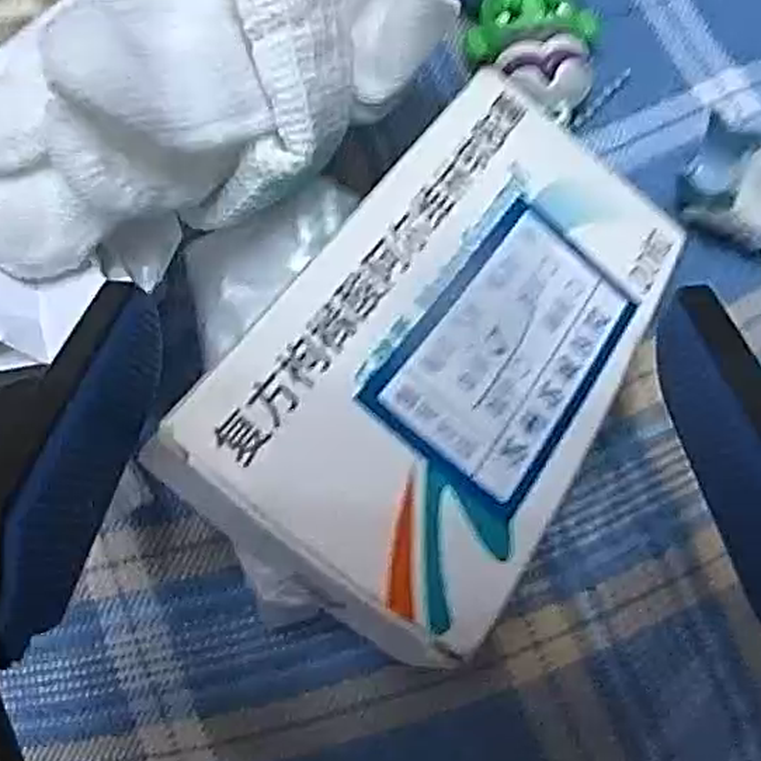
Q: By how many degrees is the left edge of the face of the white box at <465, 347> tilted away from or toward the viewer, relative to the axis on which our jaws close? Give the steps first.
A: Normal (right, down, forward): x=0.37, y=-0.33, z=-0.87
Line between the fingertips: x=1.00, y=0.01, z=-0.03
Result: toward the viewer by 23°
